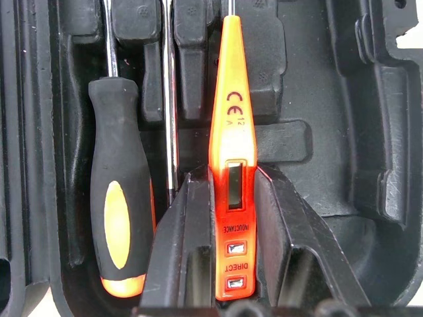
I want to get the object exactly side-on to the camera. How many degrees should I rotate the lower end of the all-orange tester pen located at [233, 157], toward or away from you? Turn it toward me by 6 degrees
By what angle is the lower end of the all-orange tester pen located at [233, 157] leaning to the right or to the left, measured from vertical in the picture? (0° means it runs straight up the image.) Right by 2 degrees
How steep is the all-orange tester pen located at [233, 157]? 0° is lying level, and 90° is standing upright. 5 degrees
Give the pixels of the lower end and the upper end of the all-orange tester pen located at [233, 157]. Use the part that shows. [238, 301] and [229, 12]
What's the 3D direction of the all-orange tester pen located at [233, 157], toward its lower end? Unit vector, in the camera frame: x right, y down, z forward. [0.04, 1.00, 0.08]
